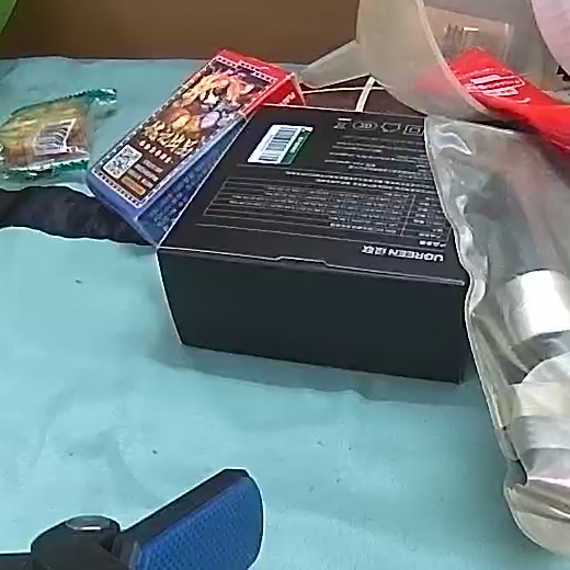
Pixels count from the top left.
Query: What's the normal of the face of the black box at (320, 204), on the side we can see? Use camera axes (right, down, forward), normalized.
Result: [-0.12, -0.77, -0.63]
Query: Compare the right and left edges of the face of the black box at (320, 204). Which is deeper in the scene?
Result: the left edge
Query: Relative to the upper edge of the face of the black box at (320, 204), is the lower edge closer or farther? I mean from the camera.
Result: closer
